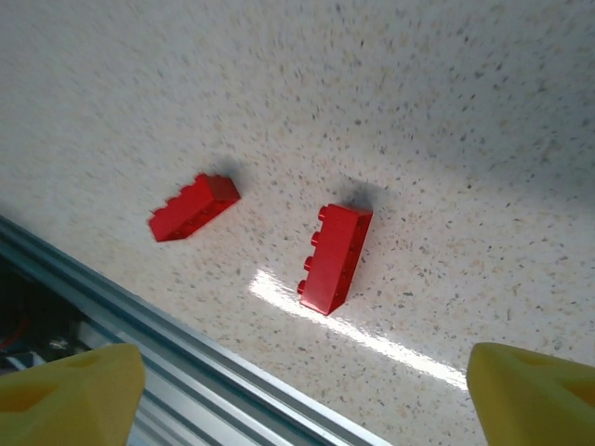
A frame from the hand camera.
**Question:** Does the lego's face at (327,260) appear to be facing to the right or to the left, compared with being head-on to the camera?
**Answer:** Left

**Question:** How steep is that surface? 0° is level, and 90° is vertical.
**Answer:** 2°

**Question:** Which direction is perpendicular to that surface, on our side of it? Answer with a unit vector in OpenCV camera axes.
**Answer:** x=-0.41, y=0.07, z=-0.91

